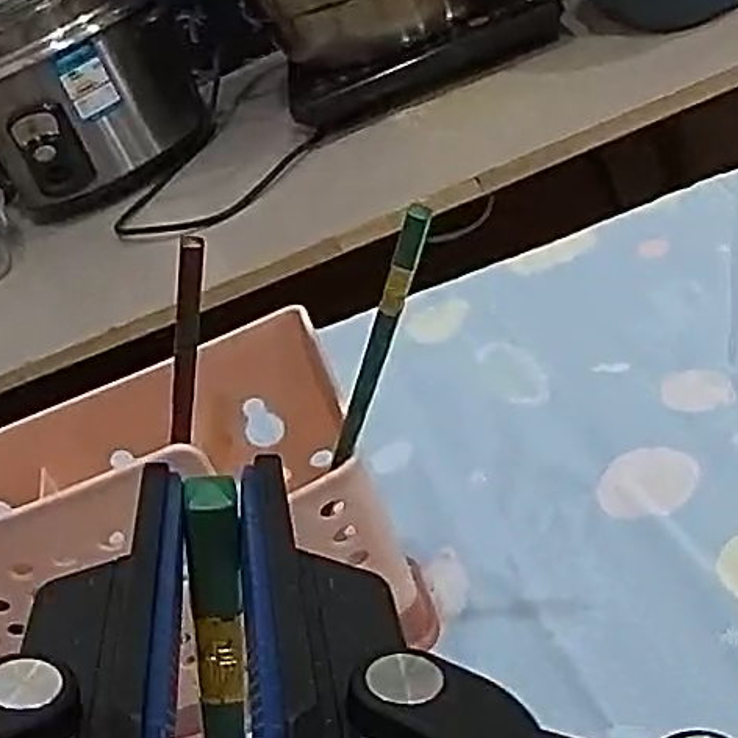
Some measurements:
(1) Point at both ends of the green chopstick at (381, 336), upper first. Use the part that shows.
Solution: (423, 205) and (338, 466)
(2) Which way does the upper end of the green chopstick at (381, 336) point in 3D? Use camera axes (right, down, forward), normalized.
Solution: x=0.23, y=-0.70, z=-0.68
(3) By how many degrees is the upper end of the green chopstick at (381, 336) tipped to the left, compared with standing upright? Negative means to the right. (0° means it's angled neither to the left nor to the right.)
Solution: -32
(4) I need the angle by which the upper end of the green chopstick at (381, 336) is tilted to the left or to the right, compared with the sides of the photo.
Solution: 18 degrees right
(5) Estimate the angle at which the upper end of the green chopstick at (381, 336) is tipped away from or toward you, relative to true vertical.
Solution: 20 degrees toward
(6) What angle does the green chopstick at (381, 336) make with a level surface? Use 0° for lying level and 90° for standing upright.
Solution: 54 degrees
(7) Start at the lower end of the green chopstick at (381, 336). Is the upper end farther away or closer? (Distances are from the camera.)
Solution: closer
